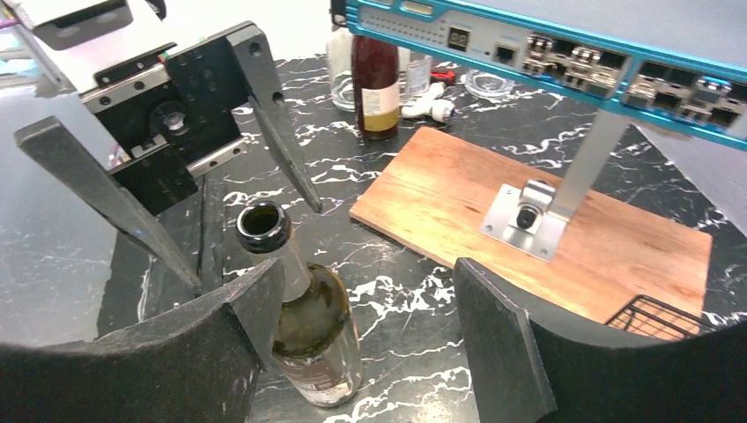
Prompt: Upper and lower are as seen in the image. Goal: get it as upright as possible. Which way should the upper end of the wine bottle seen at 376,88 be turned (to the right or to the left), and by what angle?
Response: Turn it 2 deg to the right.

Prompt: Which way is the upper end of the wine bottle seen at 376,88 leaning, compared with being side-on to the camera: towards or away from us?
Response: Towards us.

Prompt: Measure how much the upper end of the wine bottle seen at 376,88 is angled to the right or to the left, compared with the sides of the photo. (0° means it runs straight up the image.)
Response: 4 deg to the left.

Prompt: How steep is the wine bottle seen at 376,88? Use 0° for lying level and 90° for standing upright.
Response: 84 deg.

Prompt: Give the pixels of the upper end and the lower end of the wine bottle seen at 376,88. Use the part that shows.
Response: 372,33 and 379,139

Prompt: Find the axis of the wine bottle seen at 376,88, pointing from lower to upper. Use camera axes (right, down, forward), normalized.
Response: x=-0.07, y=-0.68, z=-0.73

